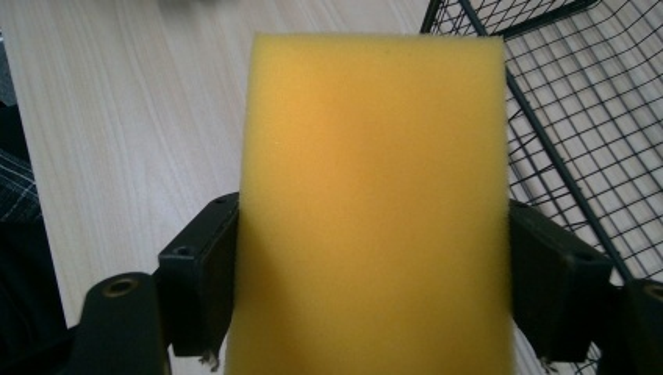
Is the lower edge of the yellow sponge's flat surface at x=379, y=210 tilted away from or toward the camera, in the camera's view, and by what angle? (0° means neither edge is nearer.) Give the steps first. Normal (right, down, forward): [-0.01, -0.10, -0.99]
Result: Toward the camera by 2 deg.
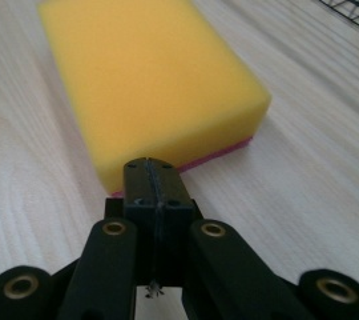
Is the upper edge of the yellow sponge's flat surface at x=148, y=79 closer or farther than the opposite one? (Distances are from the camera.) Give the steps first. Normal (right, down, forward): [0.03, -0.42, -0.91]
Result: Farther.
